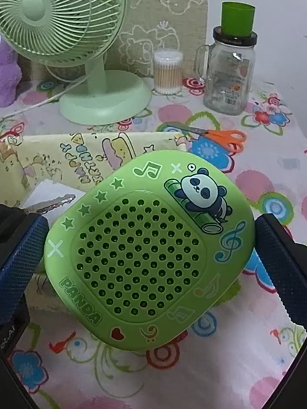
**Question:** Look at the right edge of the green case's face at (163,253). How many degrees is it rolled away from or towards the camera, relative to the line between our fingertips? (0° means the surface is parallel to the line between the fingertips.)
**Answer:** 0°.

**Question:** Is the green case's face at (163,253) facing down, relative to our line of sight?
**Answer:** No.

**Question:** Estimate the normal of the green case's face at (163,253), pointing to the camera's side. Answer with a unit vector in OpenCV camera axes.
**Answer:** (0.01, -0.32, -0.95)

